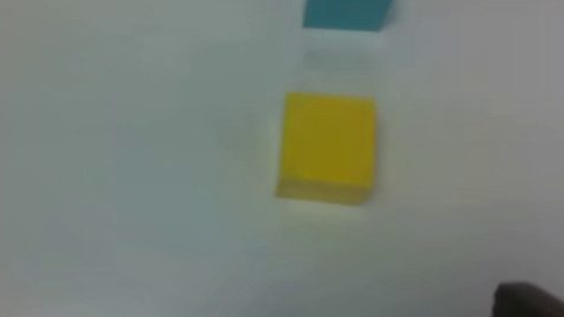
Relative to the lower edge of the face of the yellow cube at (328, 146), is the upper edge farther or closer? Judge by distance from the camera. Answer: farther
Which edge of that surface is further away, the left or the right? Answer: right
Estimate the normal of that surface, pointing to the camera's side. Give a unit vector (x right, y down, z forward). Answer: [0.09, -0.31, -0.95]
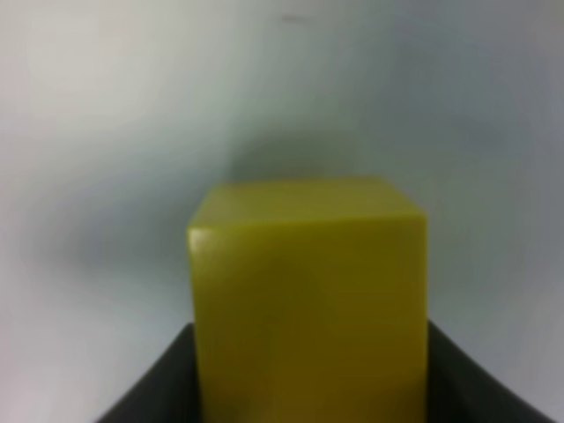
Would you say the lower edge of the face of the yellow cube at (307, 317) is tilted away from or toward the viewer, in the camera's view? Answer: away
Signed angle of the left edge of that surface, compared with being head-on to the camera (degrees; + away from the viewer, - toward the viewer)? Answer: -5
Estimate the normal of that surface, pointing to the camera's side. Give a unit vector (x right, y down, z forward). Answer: [0.03, 0.28, -0.96]
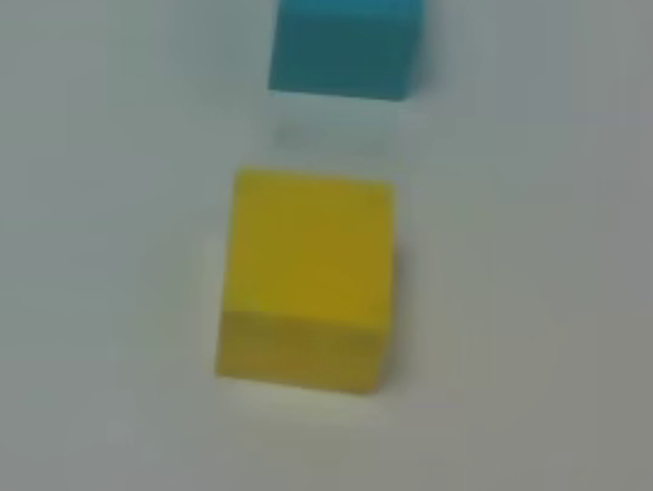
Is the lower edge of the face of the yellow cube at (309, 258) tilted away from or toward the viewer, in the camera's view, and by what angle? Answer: toward by 28 degrees
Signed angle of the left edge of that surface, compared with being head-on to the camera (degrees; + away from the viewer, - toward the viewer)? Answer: -8
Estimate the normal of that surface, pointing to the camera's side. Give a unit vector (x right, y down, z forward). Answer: [0.13, -0.47, -0.87]
